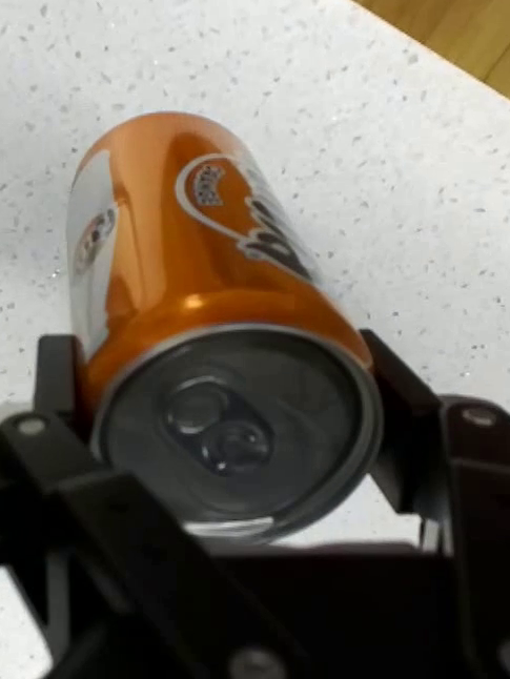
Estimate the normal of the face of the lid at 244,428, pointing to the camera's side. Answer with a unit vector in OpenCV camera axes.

[0.23, 0.44, -0.87]

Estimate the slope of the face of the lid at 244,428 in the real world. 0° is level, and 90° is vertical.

3 deg.

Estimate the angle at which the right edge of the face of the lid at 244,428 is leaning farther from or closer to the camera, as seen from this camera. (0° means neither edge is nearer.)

14 deg farther.

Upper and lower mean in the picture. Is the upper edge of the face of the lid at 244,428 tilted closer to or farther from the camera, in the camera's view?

Closer.

